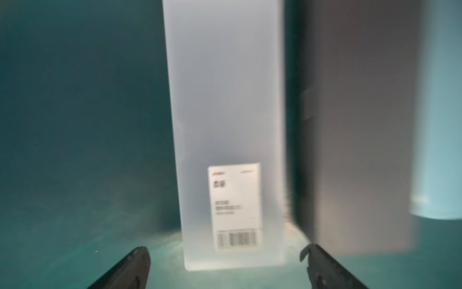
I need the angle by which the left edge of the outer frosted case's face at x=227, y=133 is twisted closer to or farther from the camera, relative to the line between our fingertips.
Closer to the camera by 1°

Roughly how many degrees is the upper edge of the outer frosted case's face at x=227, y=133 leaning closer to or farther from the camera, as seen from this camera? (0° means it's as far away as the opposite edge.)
0°

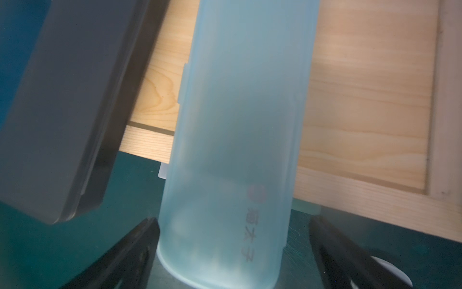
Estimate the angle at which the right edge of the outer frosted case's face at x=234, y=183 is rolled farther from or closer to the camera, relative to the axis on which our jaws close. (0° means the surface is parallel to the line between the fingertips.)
Closer to the camera by 5°

